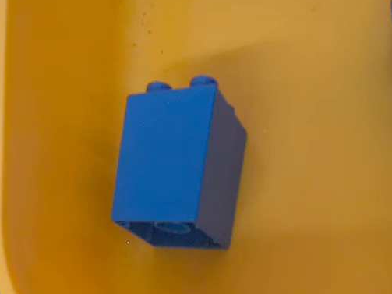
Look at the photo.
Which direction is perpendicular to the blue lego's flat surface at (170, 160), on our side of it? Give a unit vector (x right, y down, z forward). [-0.36, -0.39, -0.85]
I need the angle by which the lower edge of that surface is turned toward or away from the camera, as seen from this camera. toward the camera by 24°
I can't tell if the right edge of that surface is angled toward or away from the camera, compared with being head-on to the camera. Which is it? toward the camera
